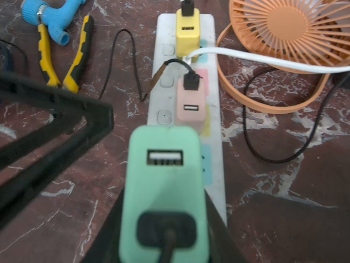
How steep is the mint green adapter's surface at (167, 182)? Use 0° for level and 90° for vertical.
2 degrees

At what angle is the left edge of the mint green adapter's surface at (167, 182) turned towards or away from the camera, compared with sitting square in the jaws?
away by 4 degrees

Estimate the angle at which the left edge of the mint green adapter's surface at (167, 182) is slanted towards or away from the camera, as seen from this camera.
away by 3 degrees

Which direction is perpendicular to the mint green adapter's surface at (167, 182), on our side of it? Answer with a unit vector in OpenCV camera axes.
[-0.01, -0.24, -0.97]

